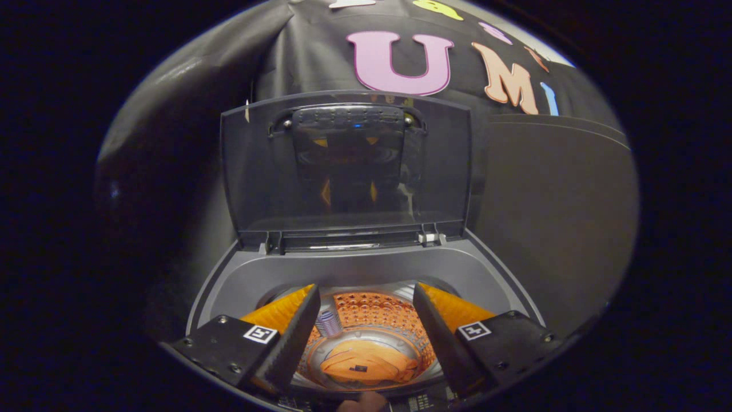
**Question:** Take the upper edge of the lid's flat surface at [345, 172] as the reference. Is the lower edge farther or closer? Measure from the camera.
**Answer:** Farther

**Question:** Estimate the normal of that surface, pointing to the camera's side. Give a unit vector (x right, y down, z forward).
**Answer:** x=0.09, y=0.35, z=-0.93

